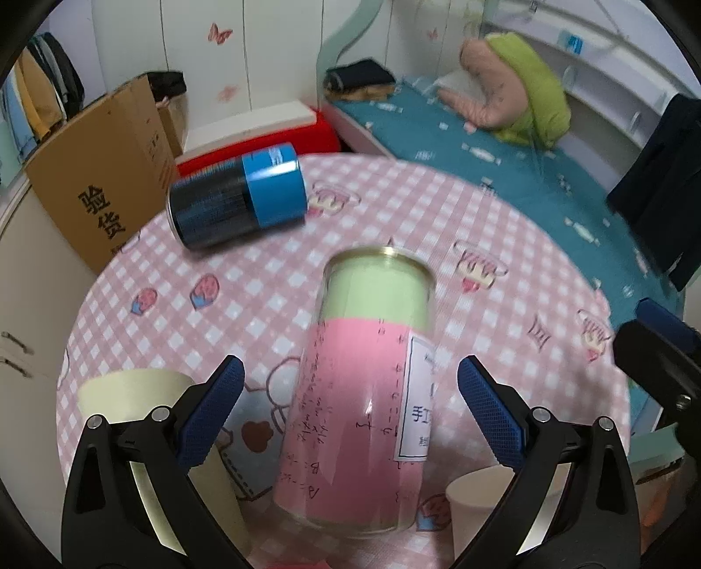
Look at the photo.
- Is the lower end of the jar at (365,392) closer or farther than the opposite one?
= Closer.
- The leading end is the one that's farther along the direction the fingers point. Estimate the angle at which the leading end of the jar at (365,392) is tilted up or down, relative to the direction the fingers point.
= Up by 40 degrees.
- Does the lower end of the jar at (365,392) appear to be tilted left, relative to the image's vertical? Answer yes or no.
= Yes.
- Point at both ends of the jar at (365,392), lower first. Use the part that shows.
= (342,534) and (383,245)
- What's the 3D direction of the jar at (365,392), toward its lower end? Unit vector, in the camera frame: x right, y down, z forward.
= [-0.15, 0.82, -0.55]
